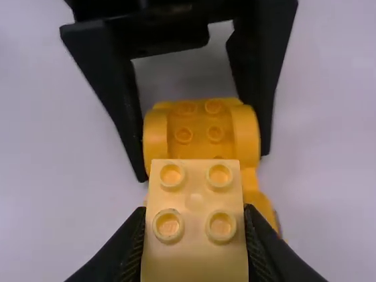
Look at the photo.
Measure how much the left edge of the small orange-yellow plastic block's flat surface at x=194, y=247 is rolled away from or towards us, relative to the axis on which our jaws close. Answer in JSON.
{"direction": "away", "degrees": 2}
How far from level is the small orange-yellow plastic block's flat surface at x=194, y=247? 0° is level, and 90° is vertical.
2°
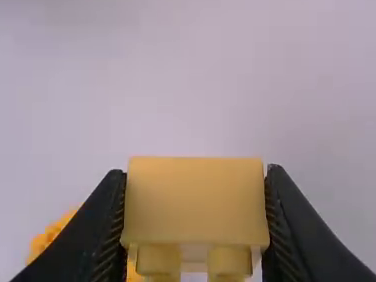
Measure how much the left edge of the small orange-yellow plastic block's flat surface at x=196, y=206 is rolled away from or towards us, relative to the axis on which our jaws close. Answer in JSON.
{"direction": "away", "degrees": 3}
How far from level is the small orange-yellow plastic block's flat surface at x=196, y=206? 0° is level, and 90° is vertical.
22°
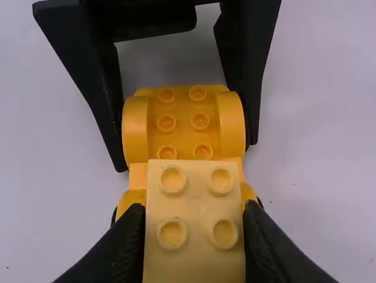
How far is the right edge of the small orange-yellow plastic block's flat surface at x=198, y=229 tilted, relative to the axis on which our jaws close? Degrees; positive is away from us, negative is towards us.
4
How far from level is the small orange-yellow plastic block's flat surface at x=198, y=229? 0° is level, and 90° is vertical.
6°
